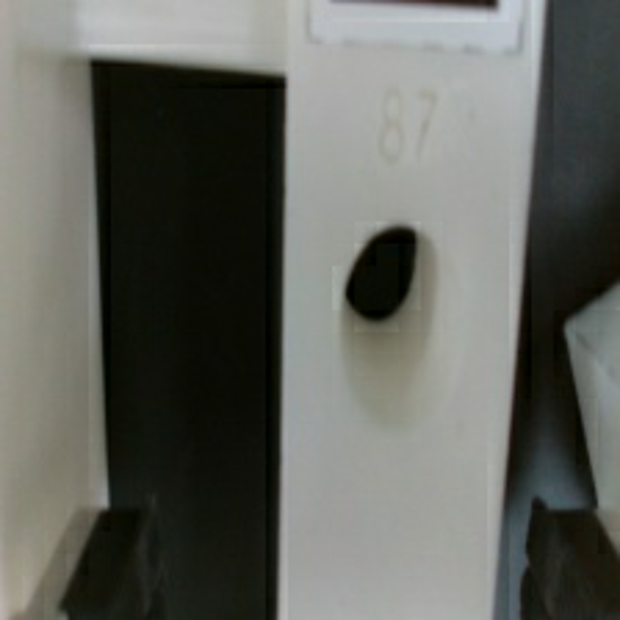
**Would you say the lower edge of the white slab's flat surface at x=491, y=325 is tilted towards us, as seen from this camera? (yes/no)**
no

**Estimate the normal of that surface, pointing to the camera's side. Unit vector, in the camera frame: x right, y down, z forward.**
(-0.05, 0.22, -0.97)

